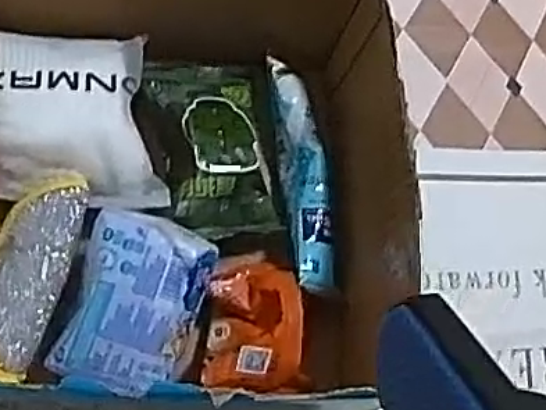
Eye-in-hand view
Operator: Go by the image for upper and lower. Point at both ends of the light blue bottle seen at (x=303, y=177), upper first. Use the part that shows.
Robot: (x=282, y=58) and (x=320, y=296)
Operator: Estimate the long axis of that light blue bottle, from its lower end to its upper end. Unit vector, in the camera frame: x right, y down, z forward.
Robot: x=-0.14, y=-0.91, z=0.40
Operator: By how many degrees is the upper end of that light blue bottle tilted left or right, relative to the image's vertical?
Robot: Left by 9°
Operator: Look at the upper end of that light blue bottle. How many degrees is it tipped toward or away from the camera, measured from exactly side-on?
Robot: Away by 25°
